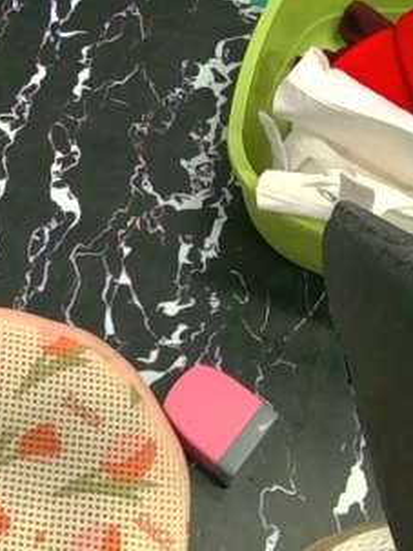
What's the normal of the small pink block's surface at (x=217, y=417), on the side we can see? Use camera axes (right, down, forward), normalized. [0.06, -0.52, -0.85]
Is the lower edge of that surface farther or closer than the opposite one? closer
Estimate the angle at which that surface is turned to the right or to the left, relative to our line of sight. right by 5°
